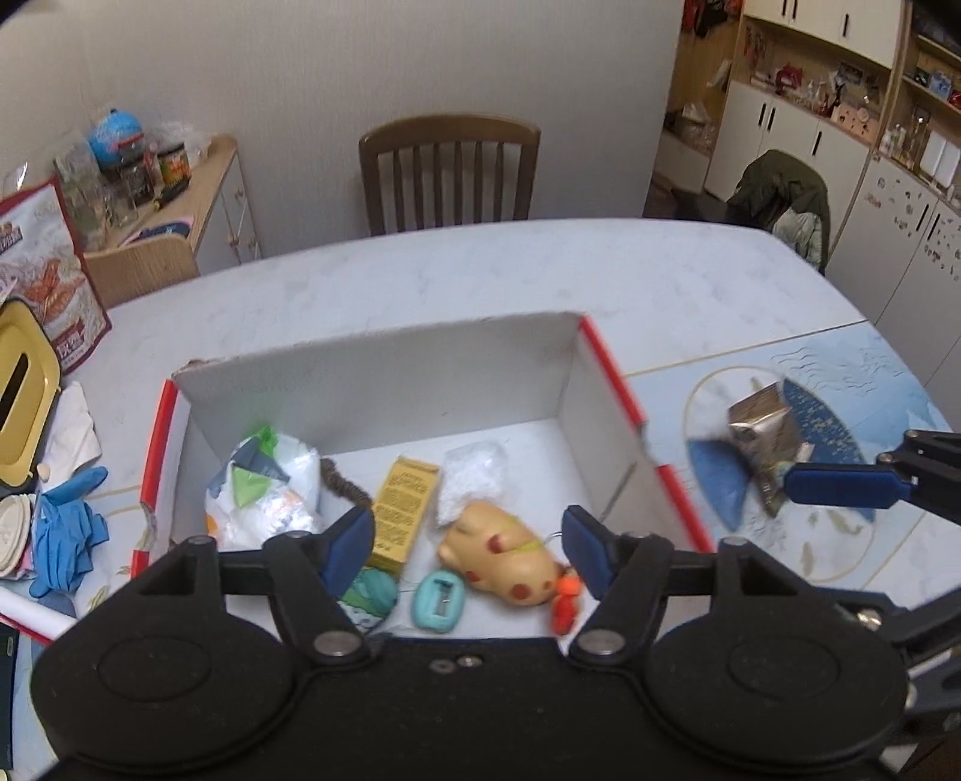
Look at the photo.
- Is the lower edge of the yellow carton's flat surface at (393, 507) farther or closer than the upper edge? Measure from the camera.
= closer
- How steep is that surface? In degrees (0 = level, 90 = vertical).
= 11 deg
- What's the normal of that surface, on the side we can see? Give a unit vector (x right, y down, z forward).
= x=0.22, y=-0.72, z=-0.66
